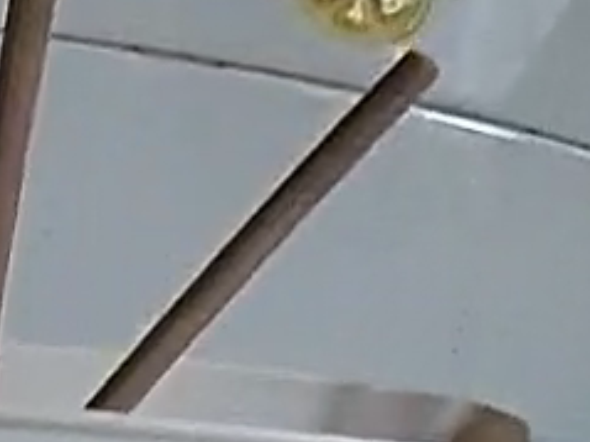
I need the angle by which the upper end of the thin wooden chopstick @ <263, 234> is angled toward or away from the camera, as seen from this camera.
Toward by 8 deg
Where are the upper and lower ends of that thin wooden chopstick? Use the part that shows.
<428, 58> and <101, 416>
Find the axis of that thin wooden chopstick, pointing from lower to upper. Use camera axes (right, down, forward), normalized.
[0.66, -0.74, -0.11]
